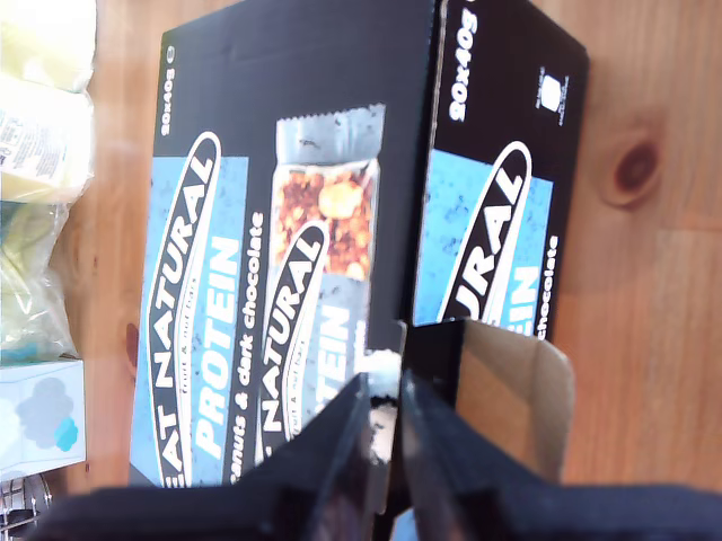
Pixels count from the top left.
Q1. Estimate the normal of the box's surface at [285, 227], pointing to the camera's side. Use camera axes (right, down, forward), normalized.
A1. x=-0.69, y=-0.02, z=-0.73

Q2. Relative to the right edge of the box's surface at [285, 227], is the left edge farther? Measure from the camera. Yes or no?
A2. yes

